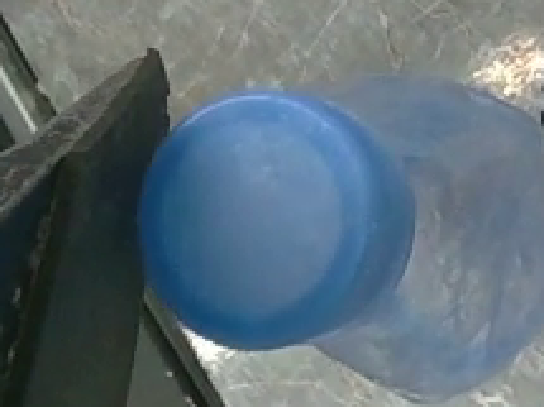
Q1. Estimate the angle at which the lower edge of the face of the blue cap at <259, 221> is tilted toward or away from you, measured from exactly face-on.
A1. 0 degrees

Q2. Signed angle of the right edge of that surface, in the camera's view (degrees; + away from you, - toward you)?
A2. -19

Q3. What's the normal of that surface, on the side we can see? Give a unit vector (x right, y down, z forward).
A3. (-0.31, -0.01, -0.95)

